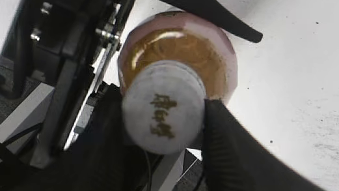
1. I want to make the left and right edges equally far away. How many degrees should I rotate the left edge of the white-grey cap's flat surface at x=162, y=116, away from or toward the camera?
Turn it toward the camera by 7°.
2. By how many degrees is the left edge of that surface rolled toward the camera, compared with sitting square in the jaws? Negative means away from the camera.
-7
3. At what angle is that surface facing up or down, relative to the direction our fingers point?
Up by 20°.
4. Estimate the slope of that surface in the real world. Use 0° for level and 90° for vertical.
6°.
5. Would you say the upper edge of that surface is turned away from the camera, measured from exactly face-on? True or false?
False.
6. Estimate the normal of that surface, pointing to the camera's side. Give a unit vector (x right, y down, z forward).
(-0.10, 0.19, -0.98)
